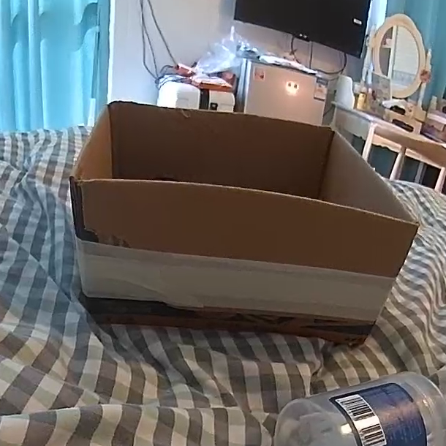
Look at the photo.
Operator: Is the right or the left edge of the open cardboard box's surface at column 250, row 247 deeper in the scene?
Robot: the right edge
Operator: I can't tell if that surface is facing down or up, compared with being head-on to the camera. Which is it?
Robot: down
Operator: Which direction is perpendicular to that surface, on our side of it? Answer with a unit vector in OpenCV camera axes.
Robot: x=0.13, y=0.46, z=-0.88
